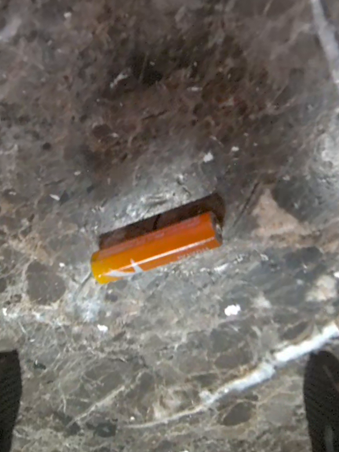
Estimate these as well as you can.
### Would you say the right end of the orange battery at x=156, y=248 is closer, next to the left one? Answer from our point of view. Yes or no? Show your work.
Ends: right x=220, y=226; left x=91, y=271
Axis, left to right (right, down, forward): x=0.91, y=-0.30, z=-0.28
Result: Yes.

